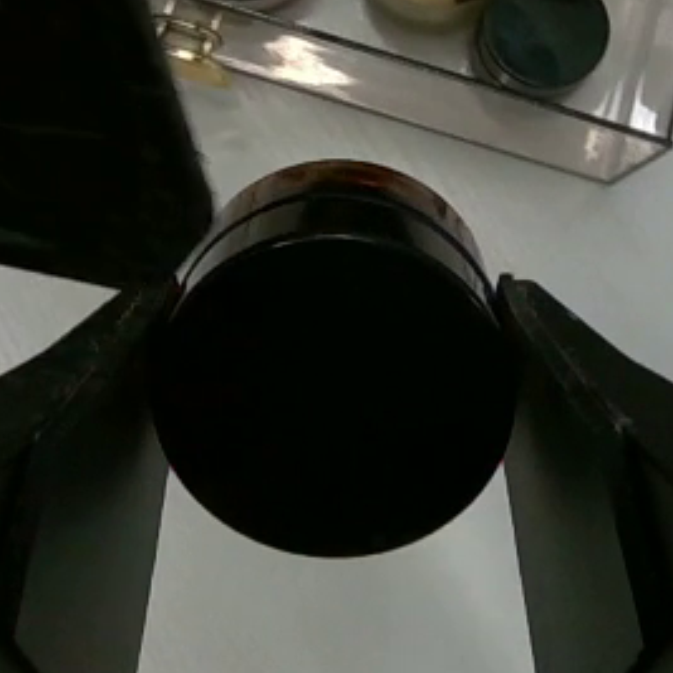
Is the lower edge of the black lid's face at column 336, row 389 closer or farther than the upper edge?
Farther
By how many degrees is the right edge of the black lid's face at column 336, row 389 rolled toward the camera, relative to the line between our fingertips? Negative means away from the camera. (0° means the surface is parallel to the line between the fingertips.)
-2
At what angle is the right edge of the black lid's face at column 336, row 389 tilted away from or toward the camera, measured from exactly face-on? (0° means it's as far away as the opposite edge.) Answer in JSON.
{"direction": "away", "degrees": 1}
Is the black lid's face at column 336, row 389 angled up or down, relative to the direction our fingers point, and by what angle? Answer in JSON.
{"direction": "up", "degrees": 35}
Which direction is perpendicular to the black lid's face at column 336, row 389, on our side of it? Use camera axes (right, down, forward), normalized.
(0.02, 0.41, -0.91)
